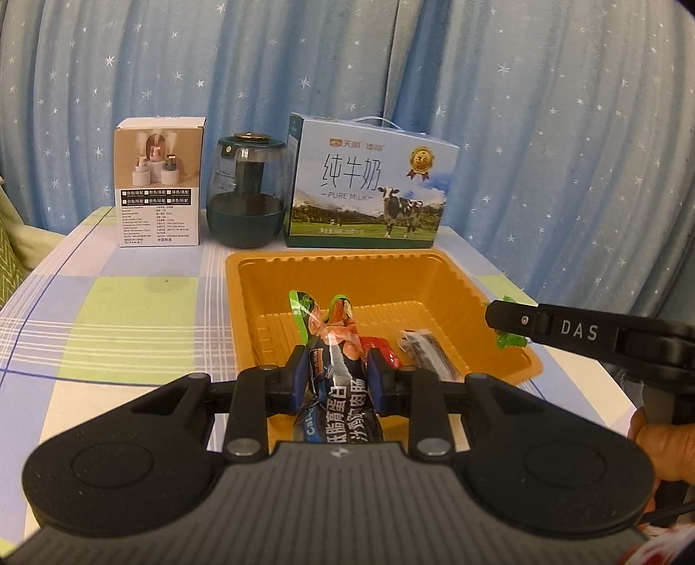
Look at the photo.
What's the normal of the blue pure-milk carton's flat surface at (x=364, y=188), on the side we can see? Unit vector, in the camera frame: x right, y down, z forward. (0.30, 0.52, -0.80)
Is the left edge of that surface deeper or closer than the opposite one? closer
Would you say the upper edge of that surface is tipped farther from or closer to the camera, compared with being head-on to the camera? closer
